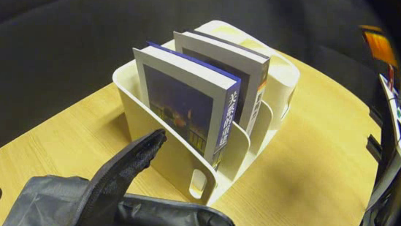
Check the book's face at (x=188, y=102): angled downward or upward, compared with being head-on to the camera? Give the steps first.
Normal (right, down, forward): (-0.66, 0.44, -0.60)
Result: Down.
